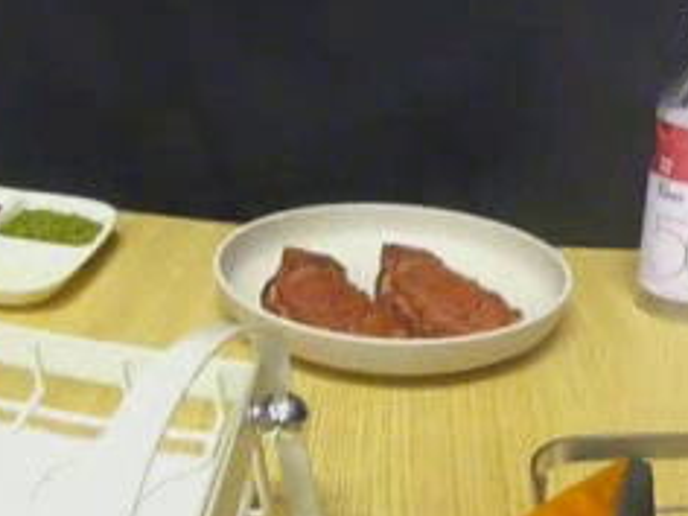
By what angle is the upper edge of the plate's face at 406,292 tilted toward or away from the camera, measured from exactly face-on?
64° away from the camera

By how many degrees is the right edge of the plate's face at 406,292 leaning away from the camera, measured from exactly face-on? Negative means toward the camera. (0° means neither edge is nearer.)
2

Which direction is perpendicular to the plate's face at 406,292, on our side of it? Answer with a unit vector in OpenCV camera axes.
[0.00, -0.91, -0.41]

